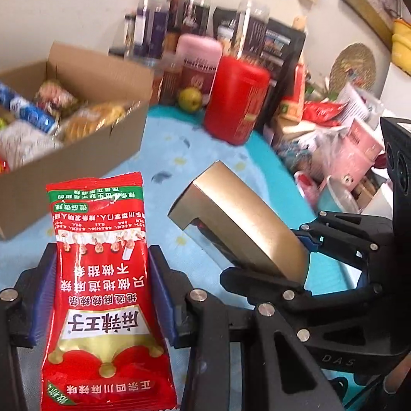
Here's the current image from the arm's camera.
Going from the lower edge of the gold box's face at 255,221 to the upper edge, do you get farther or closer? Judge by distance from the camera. farther
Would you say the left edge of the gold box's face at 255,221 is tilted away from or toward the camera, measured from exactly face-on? toward
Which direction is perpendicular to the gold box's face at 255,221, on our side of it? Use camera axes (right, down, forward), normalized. [0.47, -0.51, -0.72]
